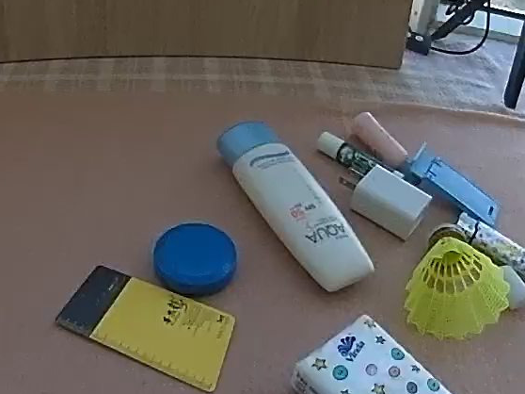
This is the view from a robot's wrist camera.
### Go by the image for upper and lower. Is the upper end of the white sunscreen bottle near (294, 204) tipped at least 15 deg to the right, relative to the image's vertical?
no

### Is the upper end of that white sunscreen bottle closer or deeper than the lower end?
deeper

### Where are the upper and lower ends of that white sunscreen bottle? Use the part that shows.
(233, 124) and (353, 286)

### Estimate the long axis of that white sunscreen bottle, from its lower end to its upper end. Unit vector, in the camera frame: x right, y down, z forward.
x=-0.49, y=-0.68, z=0.55

